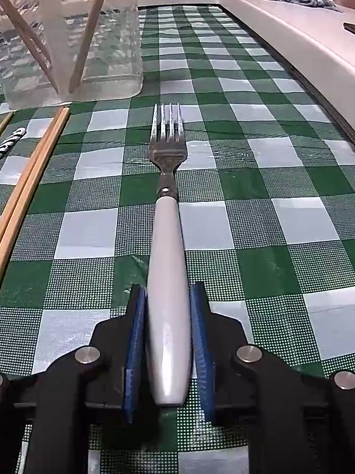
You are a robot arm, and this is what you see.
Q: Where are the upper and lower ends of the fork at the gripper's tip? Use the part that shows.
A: (167, 104) and (169, 405)
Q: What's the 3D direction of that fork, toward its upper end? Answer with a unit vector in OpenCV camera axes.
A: (-0.03, -0.72, 0.69)
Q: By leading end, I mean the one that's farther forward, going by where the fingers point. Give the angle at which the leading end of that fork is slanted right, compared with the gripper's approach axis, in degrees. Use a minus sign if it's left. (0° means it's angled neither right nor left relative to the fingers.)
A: 0
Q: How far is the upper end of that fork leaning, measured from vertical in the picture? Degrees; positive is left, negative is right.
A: 0
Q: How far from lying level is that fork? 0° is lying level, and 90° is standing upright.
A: 3°
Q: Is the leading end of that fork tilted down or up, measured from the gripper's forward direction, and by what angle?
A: up by 28°
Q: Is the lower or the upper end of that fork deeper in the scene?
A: upper
